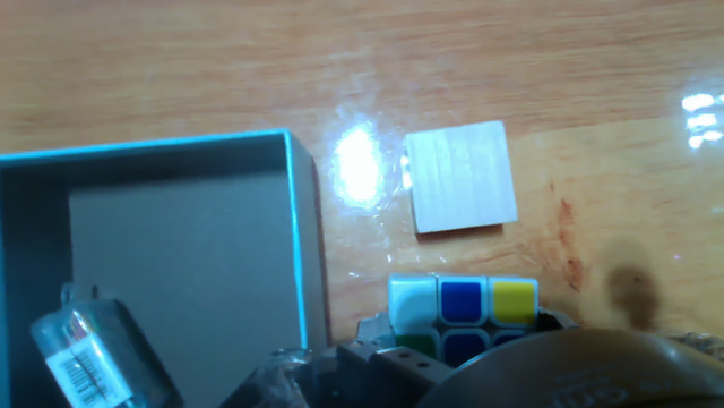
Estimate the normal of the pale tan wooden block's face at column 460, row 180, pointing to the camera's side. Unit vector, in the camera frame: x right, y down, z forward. x=-0.06, y=-0.07, z=-1.00
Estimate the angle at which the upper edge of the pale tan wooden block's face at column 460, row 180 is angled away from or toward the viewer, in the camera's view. 7° away
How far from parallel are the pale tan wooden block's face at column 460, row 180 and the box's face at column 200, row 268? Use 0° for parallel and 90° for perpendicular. 2°
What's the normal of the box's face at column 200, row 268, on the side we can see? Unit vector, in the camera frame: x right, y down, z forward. x=-0.03, y=-0.07, z=-1.00
